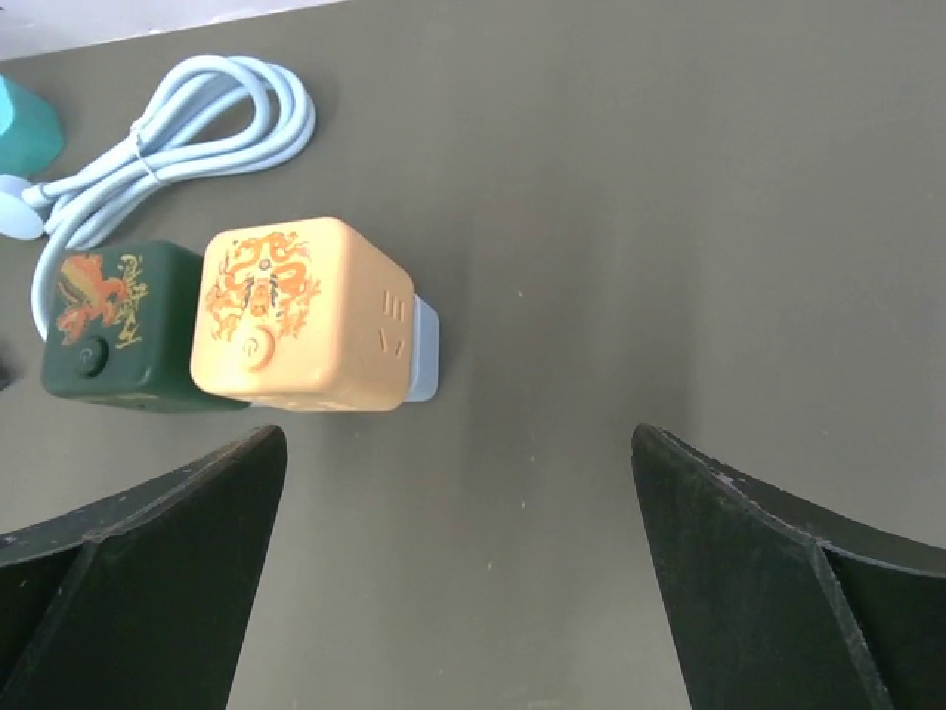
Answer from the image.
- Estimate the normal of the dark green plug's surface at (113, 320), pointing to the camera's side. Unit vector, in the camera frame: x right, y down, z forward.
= (-0.29, -0.21, -0.94)
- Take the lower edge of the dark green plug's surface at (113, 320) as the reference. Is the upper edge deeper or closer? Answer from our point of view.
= deeper
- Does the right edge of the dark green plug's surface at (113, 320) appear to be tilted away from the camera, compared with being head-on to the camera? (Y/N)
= N
